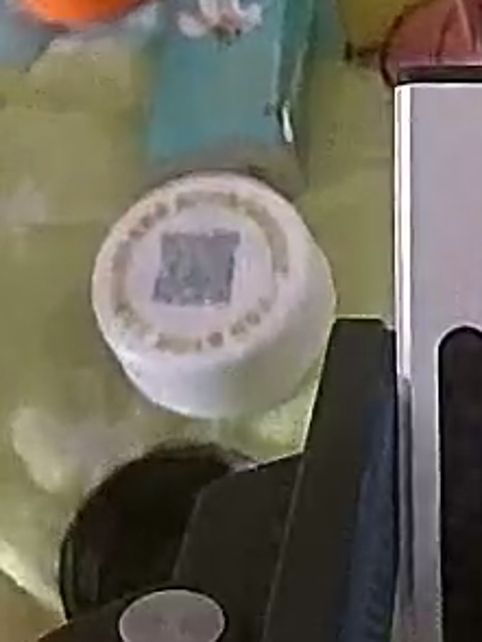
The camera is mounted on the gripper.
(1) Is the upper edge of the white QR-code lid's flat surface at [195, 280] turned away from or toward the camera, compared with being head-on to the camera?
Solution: Away
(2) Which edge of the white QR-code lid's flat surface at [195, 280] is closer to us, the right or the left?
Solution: Right
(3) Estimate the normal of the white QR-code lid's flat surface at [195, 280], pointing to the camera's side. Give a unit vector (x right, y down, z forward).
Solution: x=-0.29, y=-0.44, z=-0.85
